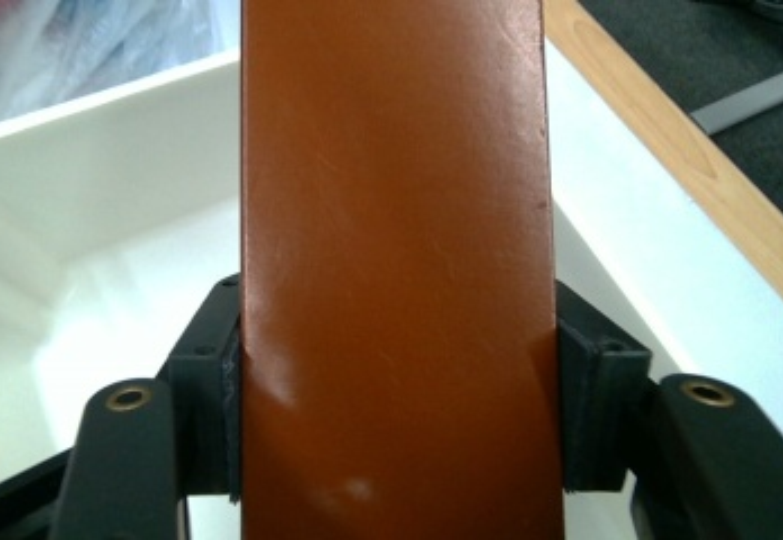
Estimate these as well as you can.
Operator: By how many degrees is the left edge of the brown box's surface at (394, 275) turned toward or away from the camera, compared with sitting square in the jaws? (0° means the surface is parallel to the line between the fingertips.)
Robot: toward by 1 degree
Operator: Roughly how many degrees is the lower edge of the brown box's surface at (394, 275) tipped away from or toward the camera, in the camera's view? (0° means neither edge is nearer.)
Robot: toward by 3 degrees
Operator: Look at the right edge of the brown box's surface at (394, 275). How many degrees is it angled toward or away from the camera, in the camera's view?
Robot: away by 7 degrees
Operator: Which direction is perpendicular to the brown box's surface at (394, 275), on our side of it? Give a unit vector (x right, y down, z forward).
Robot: x=0.12, y=-0.06, z=-0.99
